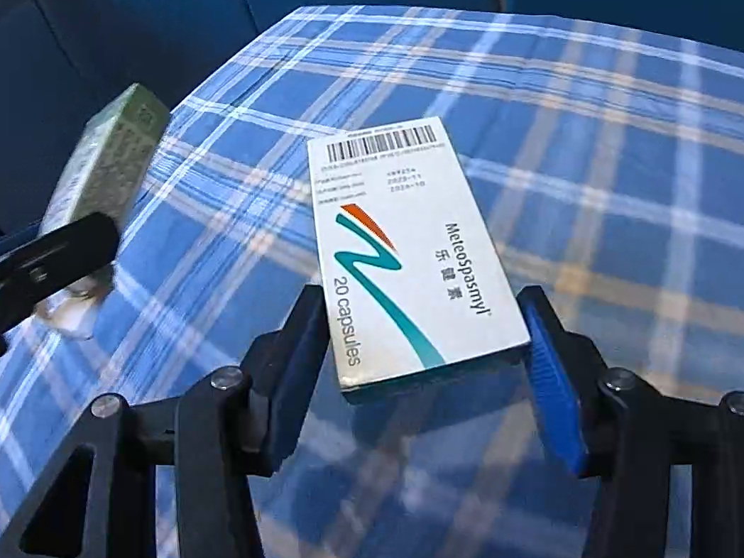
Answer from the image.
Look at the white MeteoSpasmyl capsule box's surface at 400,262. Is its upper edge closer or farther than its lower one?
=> farther
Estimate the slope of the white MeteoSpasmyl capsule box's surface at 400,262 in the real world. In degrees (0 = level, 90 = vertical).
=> 8°
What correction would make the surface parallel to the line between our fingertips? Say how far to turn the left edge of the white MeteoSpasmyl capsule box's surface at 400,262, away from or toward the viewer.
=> turn it toward the viewer by 3°
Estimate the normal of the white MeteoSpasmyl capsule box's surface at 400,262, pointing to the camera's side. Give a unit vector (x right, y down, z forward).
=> (-0.13, -0.47, -0.87)
